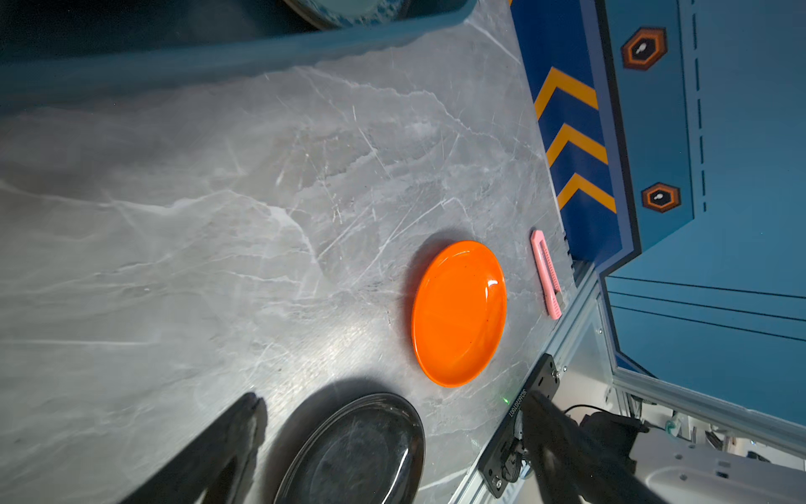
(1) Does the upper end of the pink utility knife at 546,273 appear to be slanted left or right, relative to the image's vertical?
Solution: Left.
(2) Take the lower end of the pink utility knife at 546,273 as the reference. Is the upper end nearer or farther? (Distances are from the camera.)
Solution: Nearer.
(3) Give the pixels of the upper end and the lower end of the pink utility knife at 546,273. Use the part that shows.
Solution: 535,230 and 558,319
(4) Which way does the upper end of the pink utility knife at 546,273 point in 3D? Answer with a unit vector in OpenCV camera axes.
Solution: [-0.38, -0.87, -0.30]
